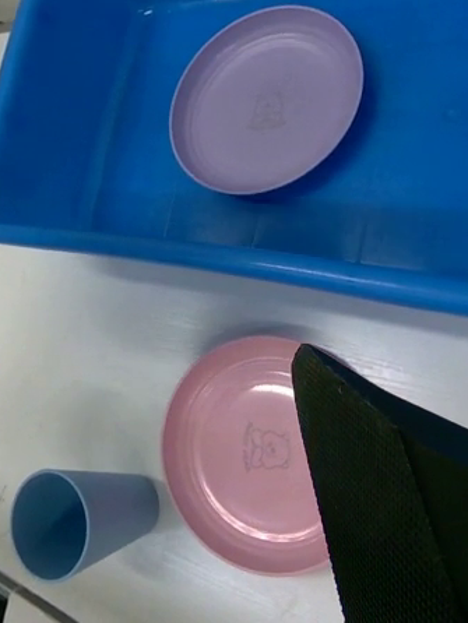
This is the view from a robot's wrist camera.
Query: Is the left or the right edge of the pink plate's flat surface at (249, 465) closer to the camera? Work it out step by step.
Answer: Normal (right, down, forward): (-0.39, -0.16, -0.91)
Result: right
